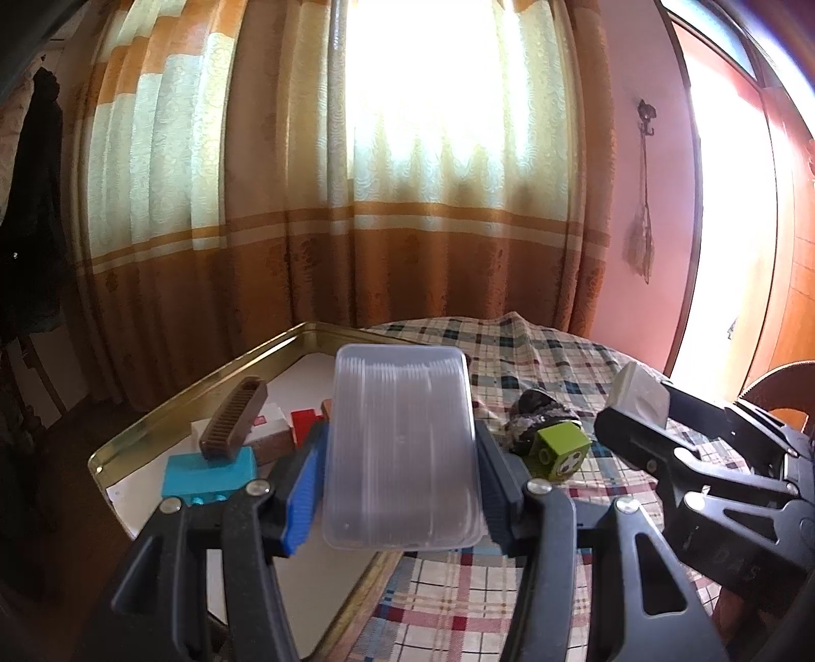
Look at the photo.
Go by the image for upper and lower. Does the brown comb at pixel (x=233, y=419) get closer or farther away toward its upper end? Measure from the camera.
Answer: Farther away.
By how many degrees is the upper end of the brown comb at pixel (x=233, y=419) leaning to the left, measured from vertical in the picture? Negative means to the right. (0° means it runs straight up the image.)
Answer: -31
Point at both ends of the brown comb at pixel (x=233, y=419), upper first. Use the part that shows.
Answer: (x=260, y=378) and (x=209, y=460)
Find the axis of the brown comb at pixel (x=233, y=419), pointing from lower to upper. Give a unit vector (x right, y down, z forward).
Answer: x=-0.14, y=-0.29, z=0.95
